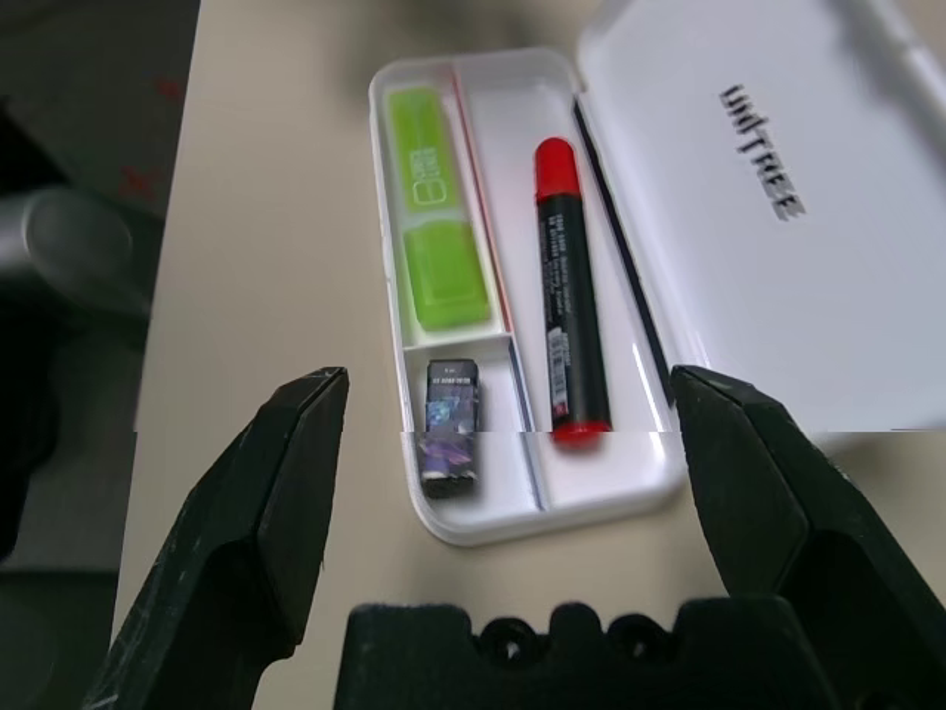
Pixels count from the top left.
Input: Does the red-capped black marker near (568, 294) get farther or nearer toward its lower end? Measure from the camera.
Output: nearer
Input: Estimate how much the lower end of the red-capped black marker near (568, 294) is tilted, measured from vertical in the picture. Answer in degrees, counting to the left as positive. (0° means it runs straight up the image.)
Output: -6
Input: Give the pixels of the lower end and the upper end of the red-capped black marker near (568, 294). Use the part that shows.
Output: (583, 445) and (552, 138)
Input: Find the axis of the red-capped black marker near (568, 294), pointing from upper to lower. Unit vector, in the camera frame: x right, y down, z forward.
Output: [0.01, 0.90, -0.44]
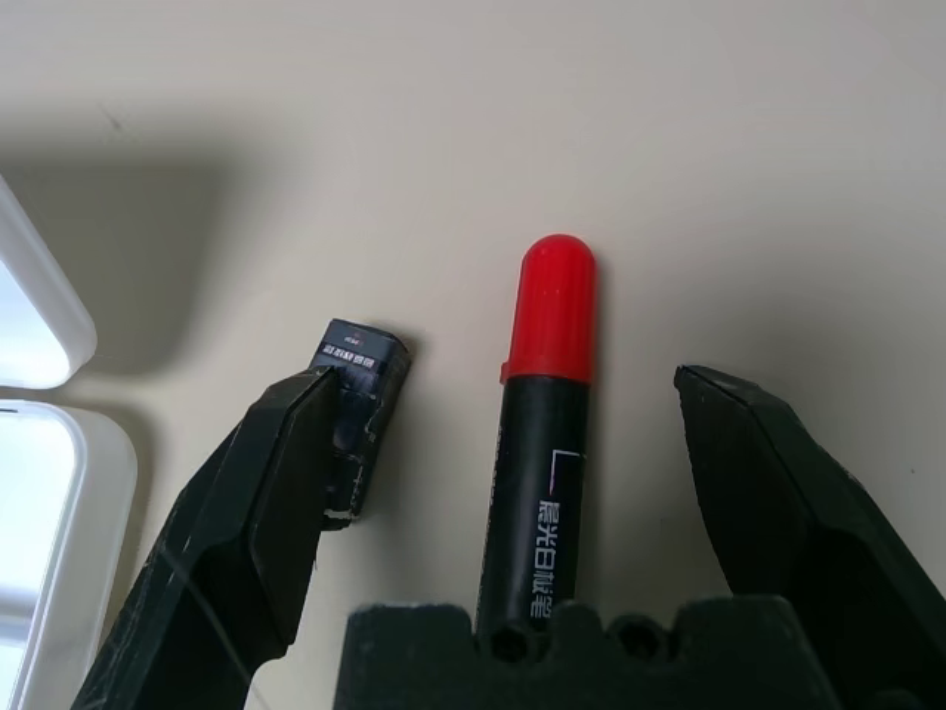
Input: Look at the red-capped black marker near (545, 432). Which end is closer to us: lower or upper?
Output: lower
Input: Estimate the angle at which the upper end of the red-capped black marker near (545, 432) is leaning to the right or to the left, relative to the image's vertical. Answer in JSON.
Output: {"direction": "right", "degrees": 4}
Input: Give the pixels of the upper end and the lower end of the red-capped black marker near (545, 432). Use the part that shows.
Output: (559, 235) and (528, 644)
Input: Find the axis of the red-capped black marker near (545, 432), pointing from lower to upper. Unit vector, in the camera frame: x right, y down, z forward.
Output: [0.11, -0.95, 0.29]
